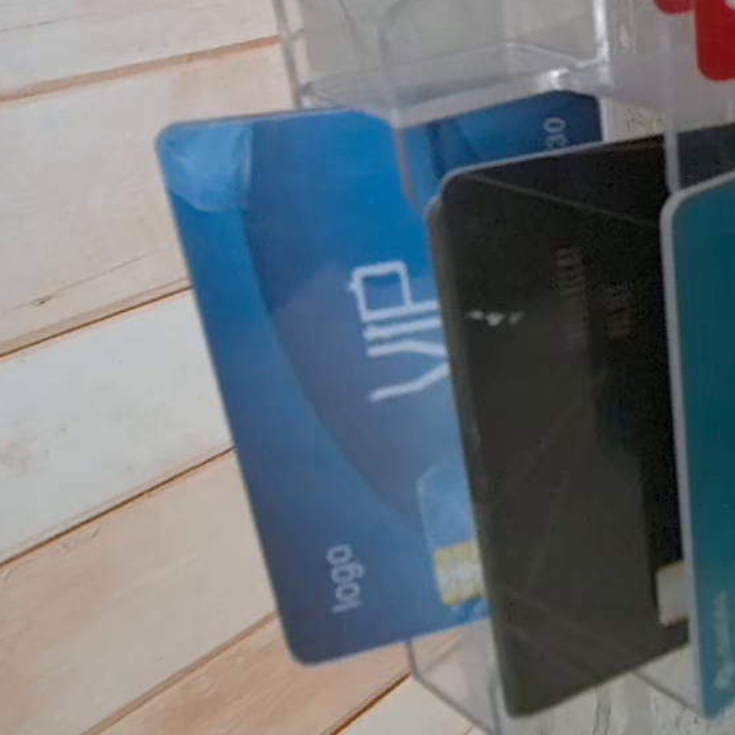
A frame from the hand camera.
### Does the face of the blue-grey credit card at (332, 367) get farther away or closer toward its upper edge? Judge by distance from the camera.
Closer

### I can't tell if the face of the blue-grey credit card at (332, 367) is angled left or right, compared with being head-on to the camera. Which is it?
Left

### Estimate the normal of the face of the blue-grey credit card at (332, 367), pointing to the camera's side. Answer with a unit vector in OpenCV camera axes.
(-0.26, 0.51, -0.82)

